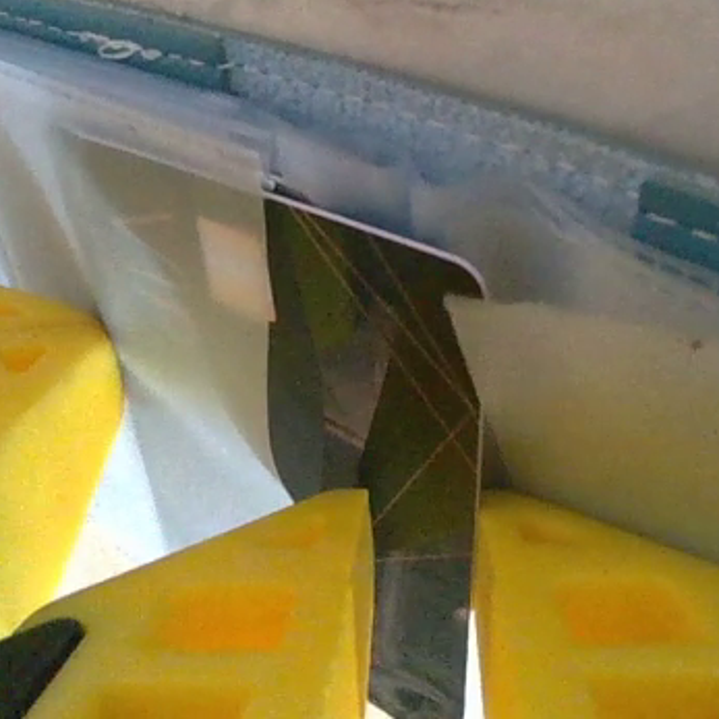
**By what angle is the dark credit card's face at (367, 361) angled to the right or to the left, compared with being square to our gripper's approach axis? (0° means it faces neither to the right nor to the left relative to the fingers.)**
28 degrees to the left

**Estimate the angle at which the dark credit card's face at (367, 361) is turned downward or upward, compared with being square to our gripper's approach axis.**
4 degrees downward

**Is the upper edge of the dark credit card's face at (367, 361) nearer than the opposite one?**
Yes

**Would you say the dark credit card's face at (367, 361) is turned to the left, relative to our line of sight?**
Yes

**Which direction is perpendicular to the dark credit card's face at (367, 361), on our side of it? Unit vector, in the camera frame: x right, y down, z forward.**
[-0.51, 0.57, -0.64]

